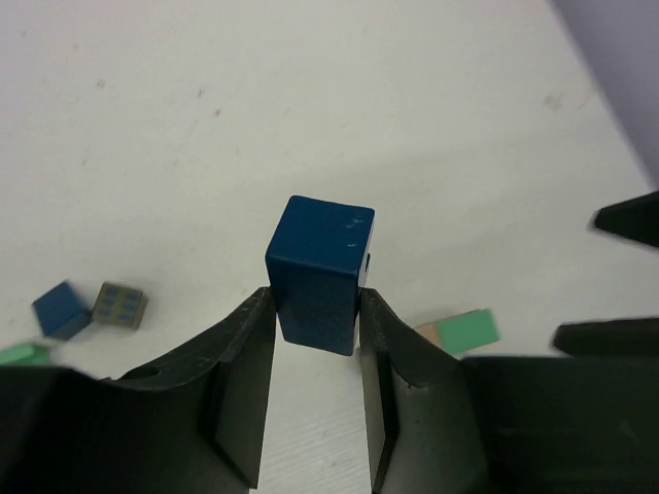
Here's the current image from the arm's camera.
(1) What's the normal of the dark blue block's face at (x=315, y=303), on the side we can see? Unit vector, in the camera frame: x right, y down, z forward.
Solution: x=-0.26, y=0.78, z=-0.57
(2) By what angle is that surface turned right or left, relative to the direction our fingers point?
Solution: Left by 15 degrees.
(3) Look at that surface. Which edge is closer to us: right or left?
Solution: Right.
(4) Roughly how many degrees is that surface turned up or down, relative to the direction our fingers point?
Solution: Down by 6 degrees.
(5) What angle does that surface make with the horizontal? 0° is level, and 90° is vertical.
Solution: 77 degrees.
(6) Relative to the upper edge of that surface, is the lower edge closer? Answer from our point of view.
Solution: No.
